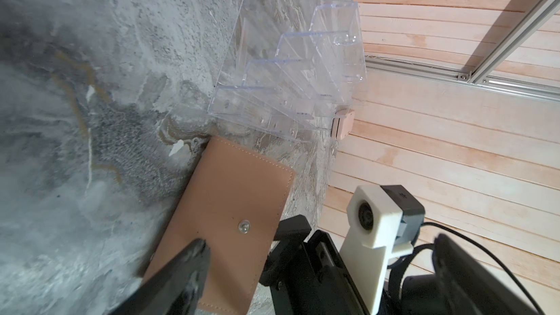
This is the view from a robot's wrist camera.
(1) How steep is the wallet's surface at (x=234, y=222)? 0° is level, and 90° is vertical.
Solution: 66 deg
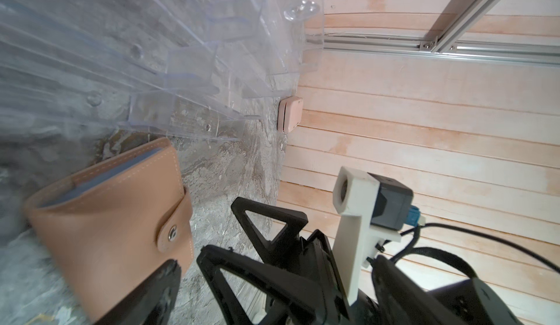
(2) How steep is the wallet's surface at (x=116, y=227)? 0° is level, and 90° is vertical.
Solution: 2 deg
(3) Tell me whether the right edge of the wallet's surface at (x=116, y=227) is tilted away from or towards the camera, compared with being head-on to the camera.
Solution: Away from the camera
